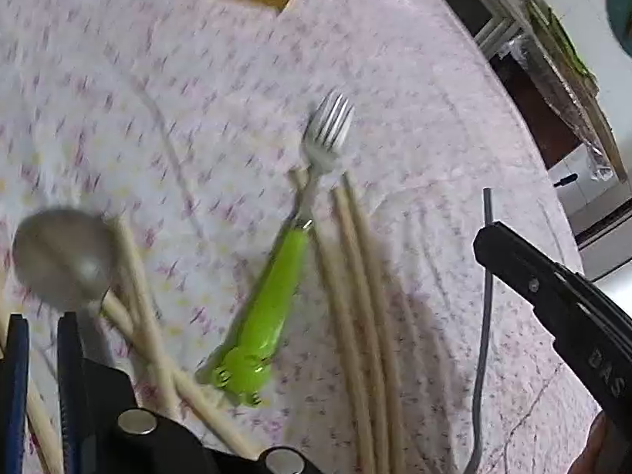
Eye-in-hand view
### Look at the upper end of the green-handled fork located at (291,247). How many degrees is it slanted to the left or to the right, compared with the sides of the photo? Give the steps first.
Ends: upper (336,91); lower (228,396)
Result: To the right by 20 deg

